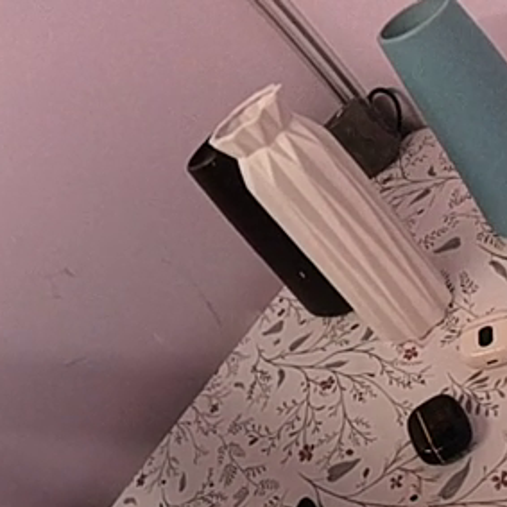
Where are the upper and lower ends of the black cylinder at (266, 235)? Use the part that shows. (193, 152) and (336, 321)
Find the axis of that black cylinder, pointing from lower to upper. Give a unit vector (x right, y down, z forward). [-0.60, -0.71, -0.37]
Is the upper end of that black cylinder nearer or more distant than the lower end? nearer
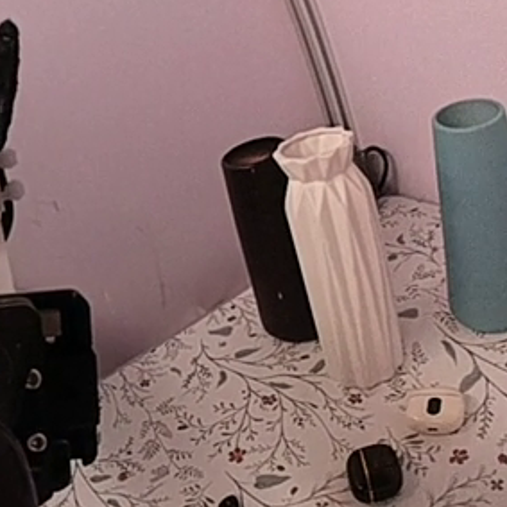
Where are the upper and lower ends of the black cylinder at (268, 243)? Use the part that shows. (239, 143) and (292, 344)
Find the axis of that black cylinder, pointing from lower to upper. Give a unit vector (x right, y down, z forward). [-0.24, -0.87, -0.43]
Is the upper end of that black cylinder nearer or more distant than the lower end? nearer
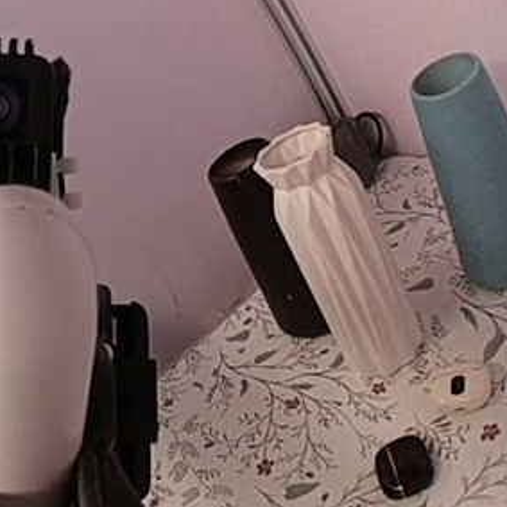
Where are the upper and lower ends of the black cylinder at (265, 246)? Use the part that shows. (220, 152) and (306, 342)
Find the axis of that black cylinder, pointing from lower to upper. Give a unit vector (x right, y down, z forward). [-0.38, -0.78, -0.49]
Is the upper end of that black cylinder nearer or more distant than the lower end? nearer
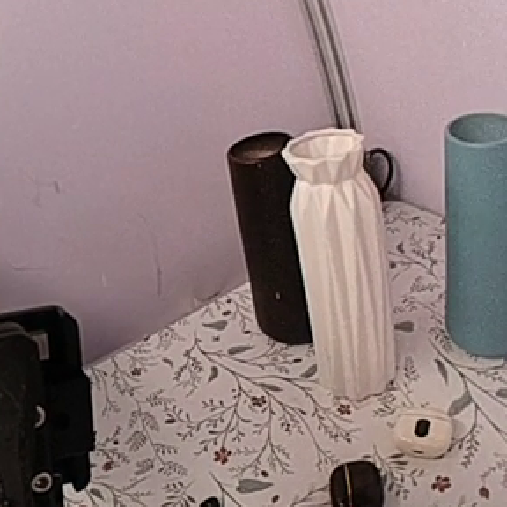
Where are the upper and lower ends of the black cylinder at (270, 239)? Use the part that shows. (251, 134) and (281, 345)
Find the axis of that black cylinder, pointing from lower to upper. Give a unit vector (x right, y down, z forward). [-0.13, -0.87, -0.48]
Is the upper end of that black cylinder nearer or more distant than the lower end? nearer
